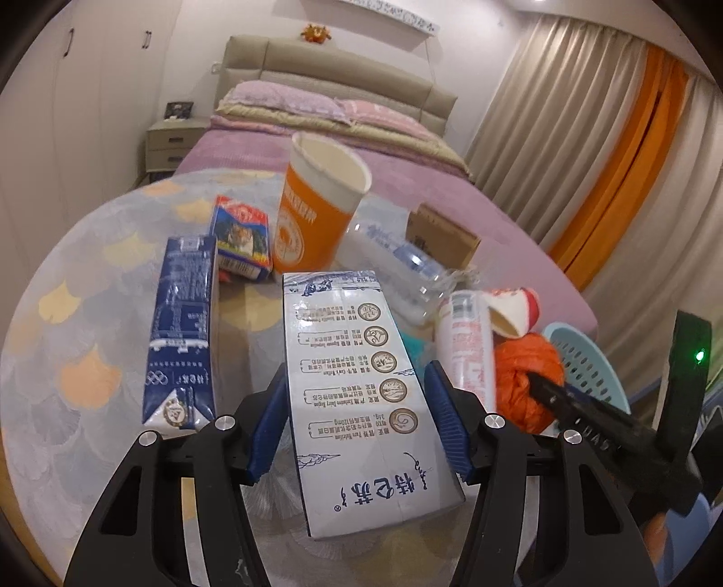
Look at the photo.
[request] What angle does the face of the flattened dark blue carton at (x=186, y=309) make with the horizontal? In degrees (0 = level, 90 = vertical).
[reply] 4 degrees
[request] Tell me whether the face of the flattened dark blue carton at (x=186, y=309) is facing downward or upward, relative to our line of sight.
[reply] up
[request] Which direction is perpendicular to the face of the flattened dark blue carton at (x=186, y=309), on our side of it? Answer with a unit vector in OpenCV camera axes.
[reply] [0.25, -0.68, -0.69]
